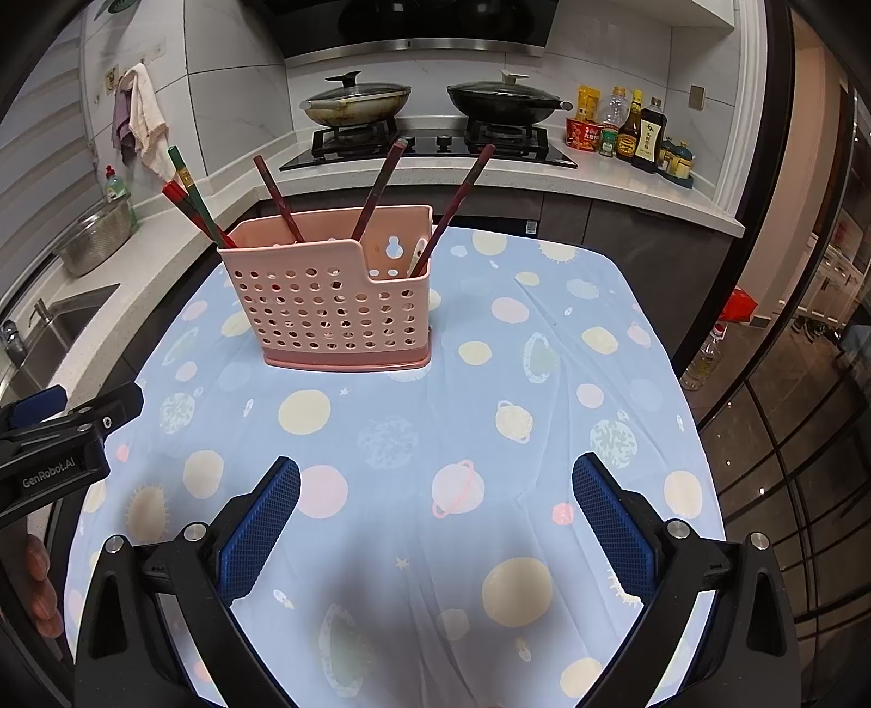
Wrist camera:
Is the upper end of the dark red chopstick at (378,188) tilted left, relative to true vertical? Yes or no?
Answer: no
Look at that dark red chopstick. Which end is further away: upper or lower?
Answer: the lower end
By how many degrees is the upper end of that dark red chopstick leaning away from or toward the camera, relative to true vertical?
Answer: toward the camera by 8°
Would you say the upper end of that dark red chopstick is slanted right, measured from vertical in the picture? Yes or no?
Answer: yes
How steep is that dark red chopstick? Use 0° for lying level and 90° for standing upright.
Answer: 63°
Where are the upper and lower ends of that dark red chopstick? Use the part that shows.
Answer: (403,138) and (354,240)
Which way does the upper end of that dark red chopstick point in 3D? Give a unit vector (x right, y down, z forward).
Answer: [0.46, -0.57, -0.68]
